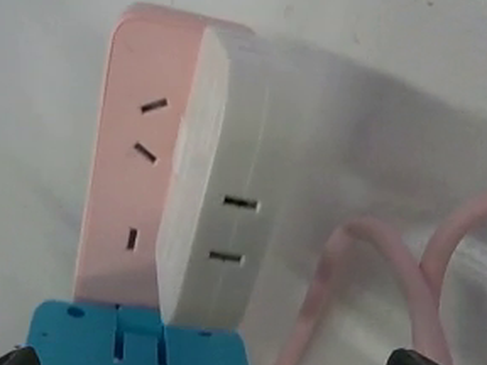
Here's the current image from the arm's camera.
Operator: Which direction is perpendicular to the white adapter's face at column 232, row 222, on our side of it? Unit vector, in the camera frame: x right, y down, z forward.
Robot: [0.05, 0.31, -0.95]
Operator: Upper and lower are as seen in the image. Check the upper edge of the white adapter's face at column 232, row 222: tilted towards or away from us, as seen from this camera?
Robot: towards us
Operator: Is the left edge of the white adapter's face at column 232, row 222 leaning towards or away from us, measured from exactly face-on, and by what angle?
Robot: 2 degrees towards us
